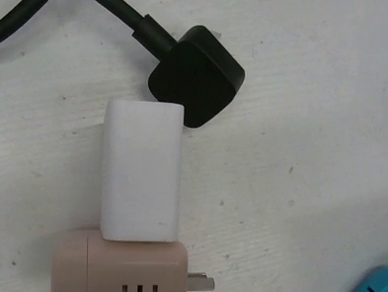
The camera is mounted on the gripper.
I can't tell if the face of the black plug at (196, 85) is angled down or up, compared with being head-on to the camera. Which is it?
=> Down.
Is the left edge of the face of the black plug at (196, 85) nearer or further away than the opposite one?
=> Further away.
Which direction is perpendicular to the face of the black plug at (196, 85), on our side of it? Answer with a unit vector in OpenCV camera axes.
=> x=-0.30, y=0.51, z=-0.81
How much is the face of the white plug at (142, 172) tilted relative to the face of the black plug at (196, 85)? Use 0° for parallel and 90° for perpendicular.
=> 49°.
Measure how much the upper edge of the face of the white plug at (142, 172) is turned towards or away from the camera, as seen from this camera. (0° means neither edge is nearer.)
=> 1° away.
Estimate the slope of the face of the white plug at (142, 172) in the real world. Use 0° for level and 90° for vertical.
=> 4°.
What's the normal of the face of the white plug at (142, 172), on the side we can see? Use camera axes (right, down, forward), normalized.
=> x=0.24, y=-0.09, z=-0.97
